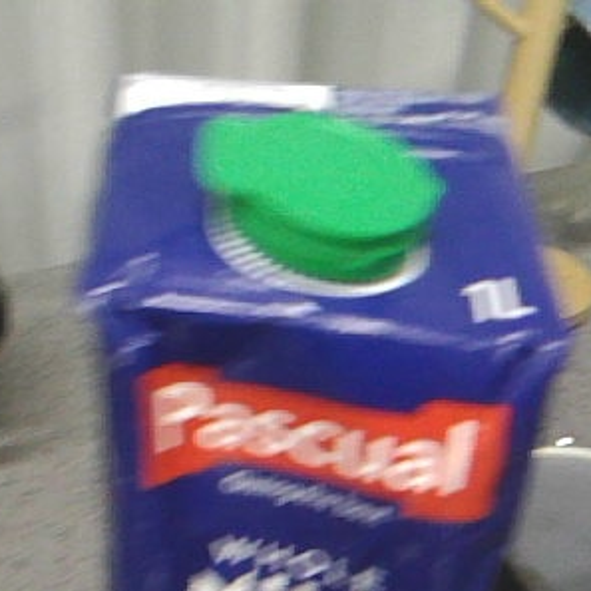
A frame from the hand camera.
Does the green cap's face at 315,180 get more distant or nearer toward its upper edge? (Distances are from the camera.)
more distant
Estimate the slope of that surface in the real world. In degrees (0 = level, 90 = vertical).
9°
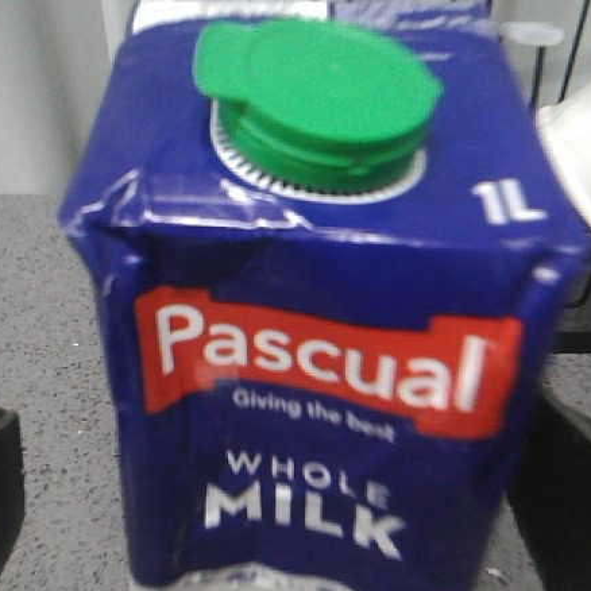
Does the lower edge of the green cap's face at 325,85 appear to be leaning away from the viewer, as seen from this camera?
no
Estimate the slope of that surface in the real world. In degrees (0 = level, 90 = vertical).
14°
